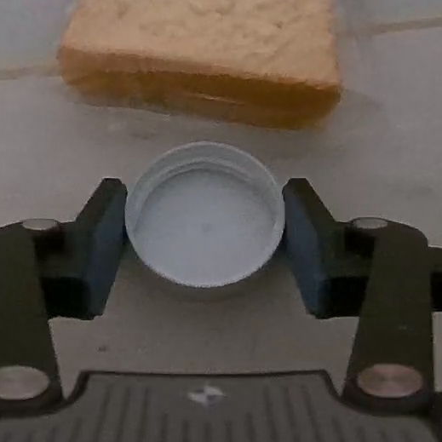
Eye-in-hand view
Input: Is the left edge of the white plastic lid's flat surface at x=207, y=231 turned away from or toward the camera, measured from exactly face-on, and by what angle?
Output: 0 degrees.
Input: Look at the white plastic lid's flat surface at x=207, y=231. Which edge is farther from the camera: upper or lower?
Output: Upper.
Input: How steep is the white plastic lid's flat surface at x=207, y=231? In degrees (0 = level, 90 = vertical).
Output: 0 degrees.
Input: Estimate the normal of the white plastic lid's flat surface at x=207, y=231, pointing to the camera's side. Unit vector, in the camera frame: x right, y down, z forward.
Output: x=0.02, y=-0.39, z=-0.92
